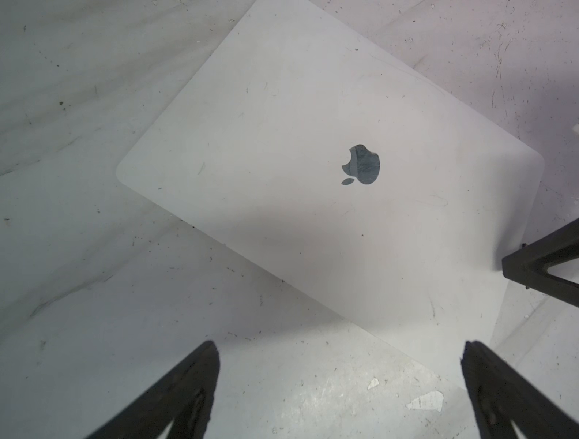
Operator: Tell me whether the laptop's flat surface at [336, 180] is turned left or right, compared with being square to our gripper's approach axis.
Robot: Right.
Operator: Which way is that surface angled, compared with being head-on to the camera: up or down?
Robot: Up.
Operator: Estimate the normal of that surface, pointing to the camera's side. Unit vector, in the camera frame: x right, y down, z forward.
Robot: x=-0.06, y=-0.21, z=-0.98
